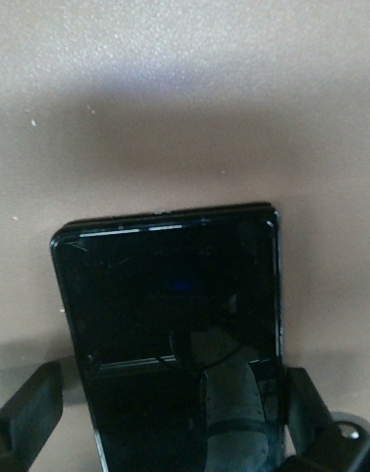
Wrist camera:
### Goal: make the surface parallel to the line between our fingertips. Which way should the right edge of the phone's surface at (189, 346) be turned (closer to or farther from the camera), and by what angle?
Turn it closer to the camera by 2 degrees

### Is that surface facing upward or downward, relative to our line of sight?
Downward

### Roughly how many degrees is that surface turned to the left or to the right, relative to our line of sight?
To the right by 1 degree

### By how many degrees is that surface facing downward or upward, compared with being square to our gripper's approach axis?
Downward by 11 degrees

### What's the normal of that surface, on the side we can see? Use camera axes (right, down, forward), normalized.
[0.00, 0.30, -0.96]

